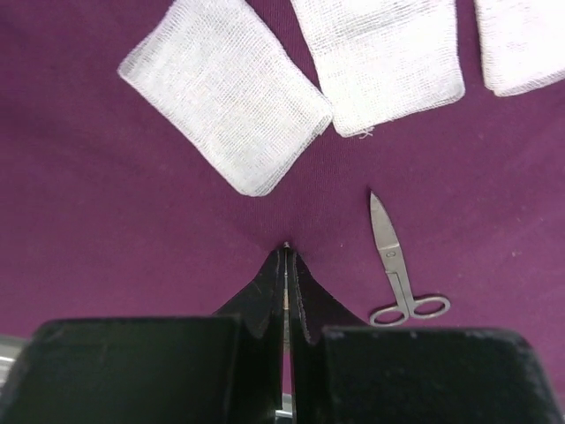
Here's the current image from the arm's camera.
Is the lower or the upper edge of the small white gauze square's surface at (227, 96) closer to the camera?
upper

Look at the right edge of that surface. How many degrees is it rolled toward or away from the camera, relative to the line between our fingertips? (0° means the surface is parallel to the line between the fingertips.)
0 degrees

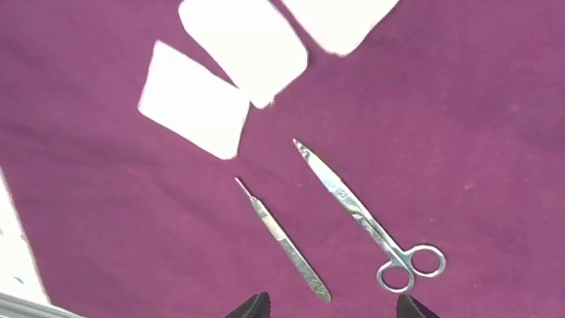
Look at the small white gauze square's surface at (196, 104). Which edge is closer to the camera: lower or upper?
upper

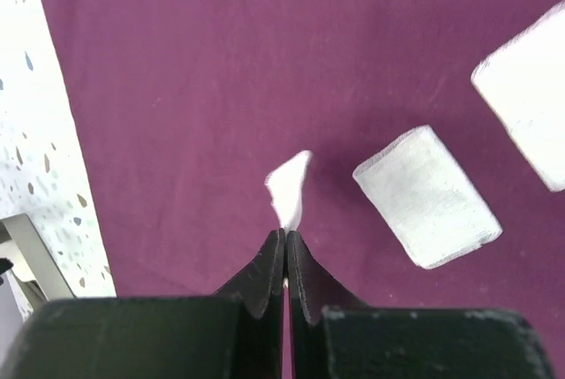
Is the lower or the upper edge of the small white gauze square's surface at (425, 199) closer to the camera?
upper

